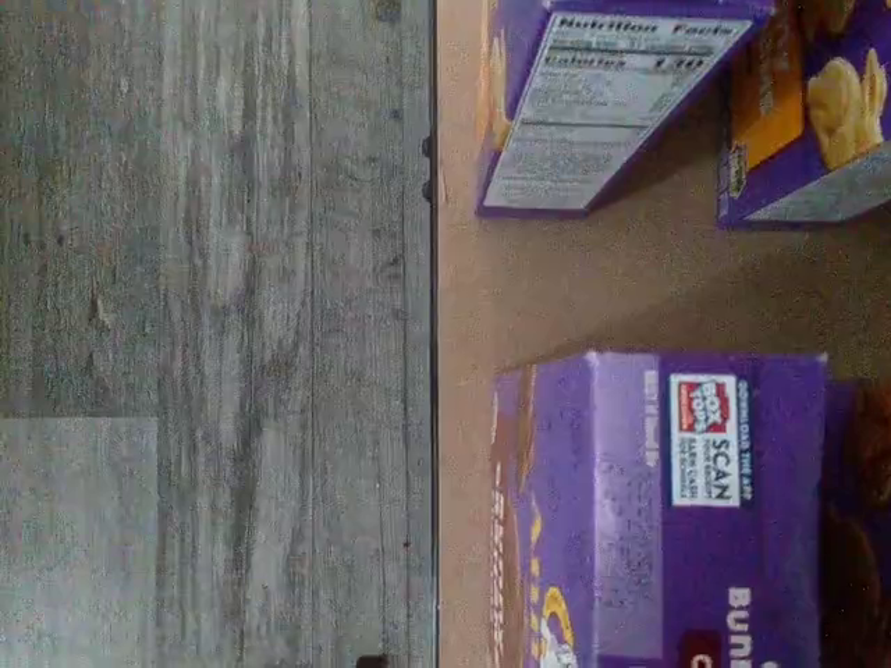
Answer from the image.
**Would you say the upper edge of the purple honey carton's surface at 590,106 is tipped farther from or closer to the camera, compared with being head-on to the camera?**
closer

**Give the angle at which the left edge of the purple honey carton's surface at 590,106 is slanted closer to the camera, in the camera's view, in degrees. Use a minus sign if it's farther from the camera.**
0

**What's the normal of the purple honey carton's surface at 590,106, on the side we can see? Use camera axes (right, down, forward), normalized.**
[-0.03, 1.00, -0.07]

